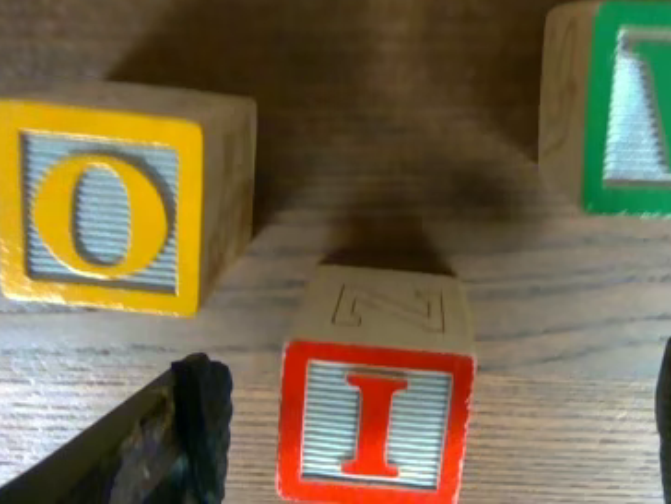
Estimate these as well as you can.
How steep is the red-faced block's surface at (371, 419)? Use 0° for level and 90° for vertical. 1 deg.
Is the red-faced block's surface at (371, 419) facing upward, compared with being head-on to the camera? No.
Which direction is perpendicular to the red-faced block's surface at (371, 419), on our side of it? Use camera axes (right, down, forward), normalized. (-0.13, 0.34, -0.93)
